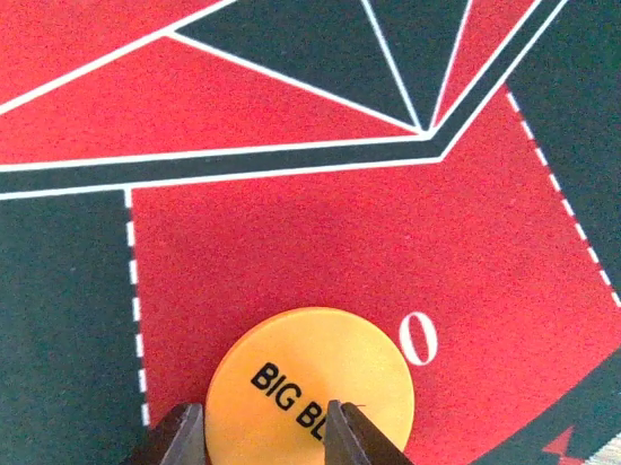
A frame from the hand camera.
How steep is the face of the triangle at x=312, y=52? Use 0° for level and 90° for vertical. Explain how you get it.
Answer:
Normal (right, down, forward): [0.33, 0.06, -0.94]
Up: [0.33, 0.06, -0.94]
Result: 0 deg
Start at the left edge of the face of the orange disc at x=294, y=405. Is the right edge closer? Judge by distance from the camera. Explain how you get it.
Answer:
Normal (right, down, forward): [0.29, 0.02, -0.96]
Result: no
